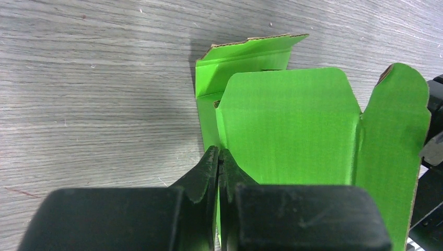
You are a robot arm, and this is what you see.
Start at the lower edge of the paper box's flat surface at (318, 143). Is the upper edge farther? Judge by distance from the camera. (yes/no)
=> No
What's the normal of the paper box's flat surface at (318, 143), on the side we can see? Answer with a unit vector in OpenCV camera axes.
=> (-0.39, 0.39, -0.83)
